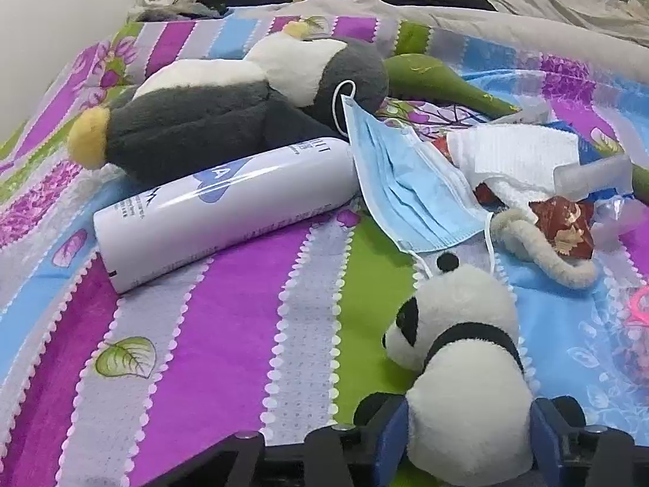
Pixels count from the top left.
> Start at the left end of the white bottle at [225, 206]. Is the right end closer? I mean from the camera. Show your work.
Ends: right [354, 164]; left [102, 259]
Axis, left to right (right, down, forward): [0.86, -0.33, 0.39]
Result: No.
